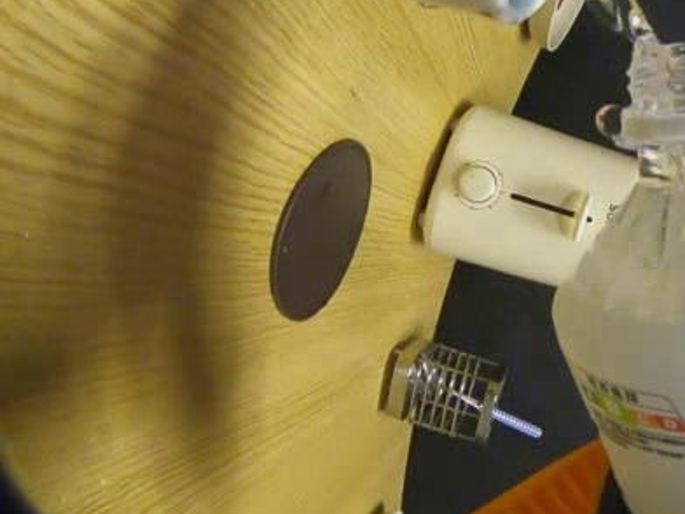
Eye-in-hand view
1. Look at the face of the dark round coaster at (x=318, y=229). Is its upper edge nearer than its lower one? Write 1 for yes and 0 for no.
1
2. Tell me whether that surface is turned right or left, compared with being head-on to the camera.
Right.
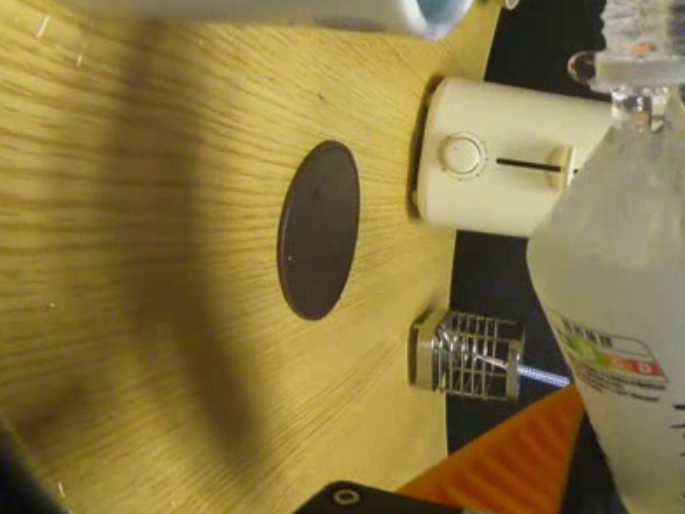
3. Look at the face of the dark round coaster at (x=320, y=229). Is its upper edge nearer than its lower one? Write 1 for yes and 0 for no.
1
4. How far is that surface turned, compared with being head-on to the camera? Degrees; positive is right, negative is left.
63
